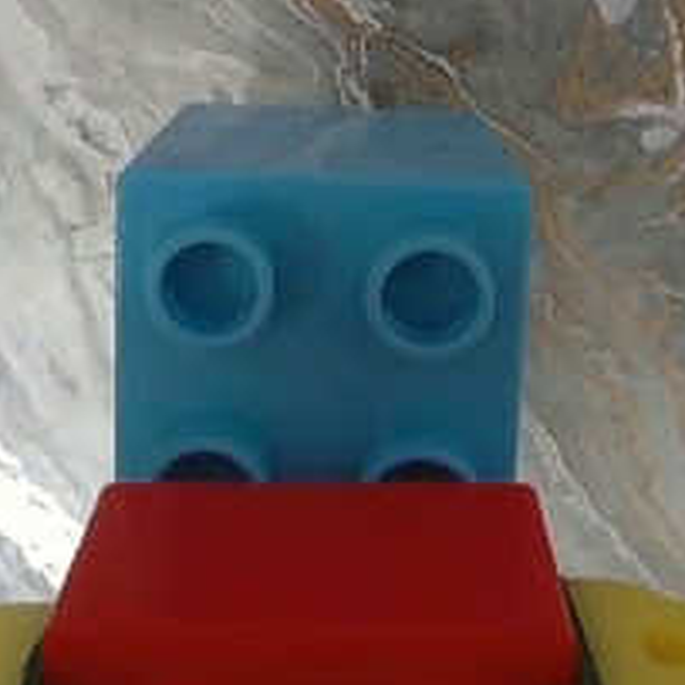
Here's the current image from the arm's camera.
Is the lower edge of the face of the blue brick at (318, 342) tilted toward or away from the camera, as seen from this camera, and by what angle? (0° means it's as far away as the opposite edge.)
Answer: away by 15°
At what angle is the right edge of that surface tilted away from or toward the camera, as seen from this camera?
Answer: toward by 2°
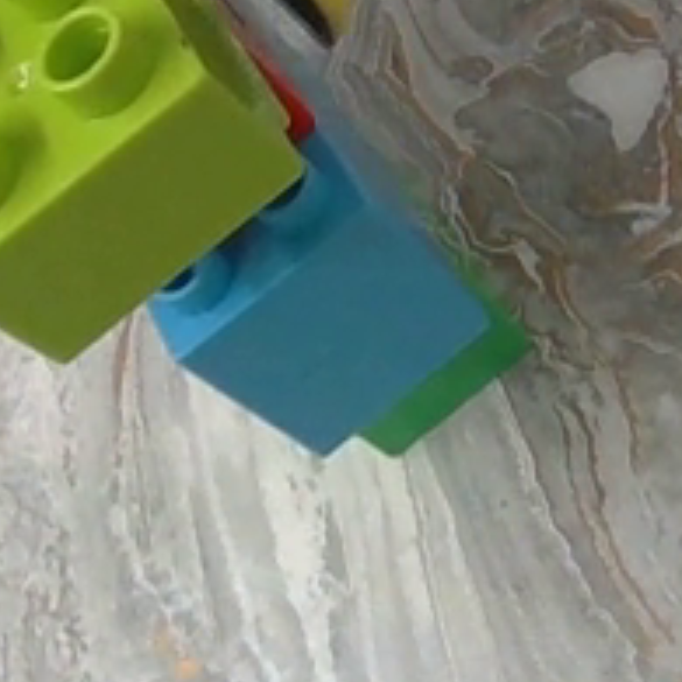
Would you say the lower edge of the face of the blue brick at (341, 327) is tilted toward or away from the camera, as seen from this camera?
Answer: away
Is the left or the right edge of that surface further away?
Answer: right
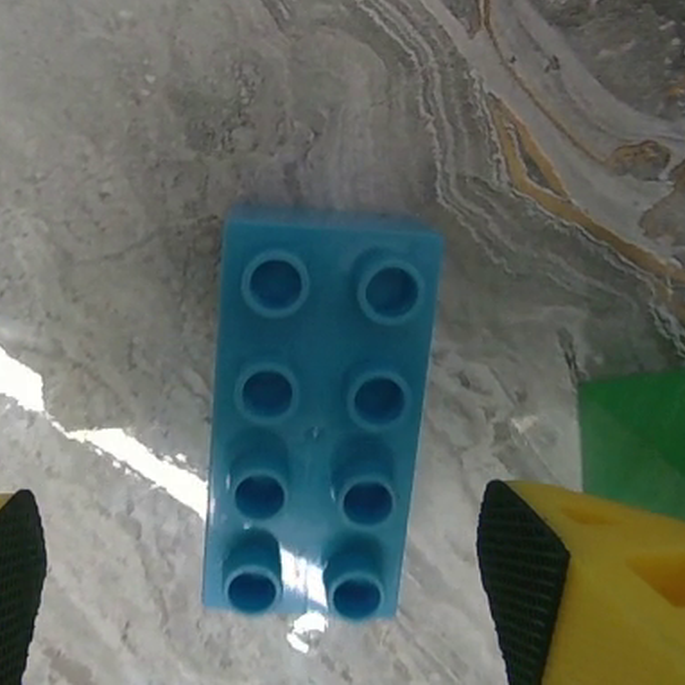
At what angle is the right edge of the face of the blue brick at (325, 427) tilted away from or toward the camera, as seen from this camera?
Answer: away by 7°
